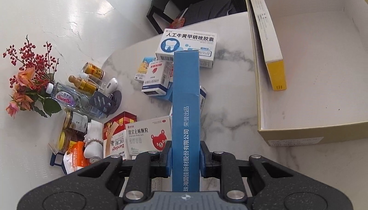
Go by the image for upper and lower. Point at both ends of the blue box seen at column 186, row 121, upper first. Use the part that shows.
column 186, row 50 and column 187, row 191
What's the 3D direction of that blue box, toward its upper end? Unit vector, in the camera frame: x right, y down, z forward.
(0.00, -0.97, 0.23)
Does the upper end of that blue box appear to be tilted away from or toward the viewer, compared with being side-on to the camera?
away
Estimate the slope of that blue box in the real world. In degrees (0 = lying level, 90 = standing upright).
9 degrees
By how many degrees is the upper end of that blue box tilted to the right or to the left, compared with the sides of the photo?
0 degrees
